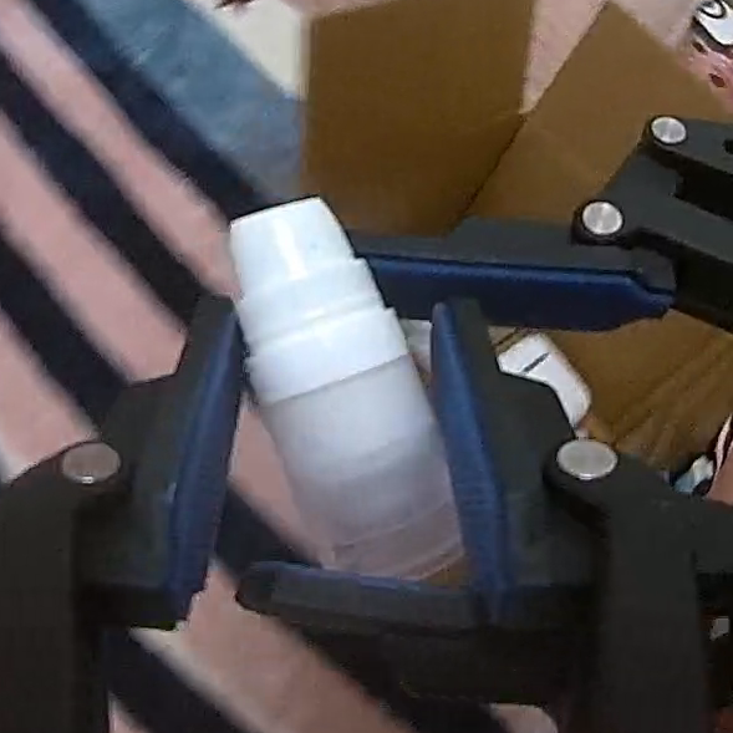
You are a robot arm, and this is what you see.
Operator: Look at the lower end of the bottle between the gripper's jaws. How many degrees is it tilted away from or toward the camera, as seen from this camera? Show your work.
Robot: Ends: lower <417, 580>; upper <269, 207>
Axis, upper to lower (right, down, forward): (0.37, 0.93, -0.05)
Result: 2 degrees toward the camera
